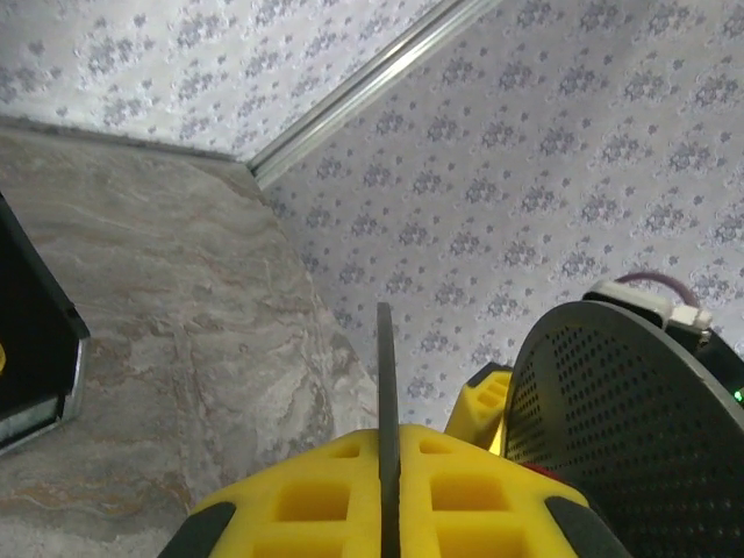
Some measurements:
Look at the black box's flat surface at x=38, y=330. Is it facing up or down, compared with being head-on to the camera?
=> down
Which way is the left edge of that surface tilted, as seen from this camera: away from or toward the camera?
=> away
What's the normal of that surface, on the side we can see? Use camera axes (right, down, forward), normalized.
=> x=-0.24, y=0.19, z=-0.95
